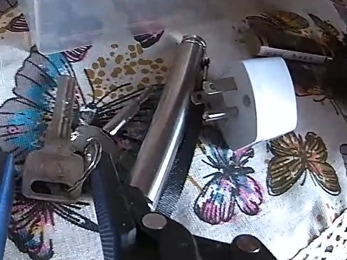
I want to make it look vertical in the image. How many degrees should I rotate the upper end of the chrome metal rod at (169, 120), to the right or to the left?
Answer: Turn it 19° to the left
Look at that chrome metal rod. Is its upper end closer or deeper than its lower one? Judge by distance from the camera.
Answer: Deeper
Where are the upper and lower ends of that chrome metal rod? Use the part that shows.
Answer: (195, 35) and (136, 202)
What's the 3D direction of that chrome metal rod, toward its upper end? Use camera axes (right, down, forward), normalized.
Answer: [0.25, -0.76, 0.60]
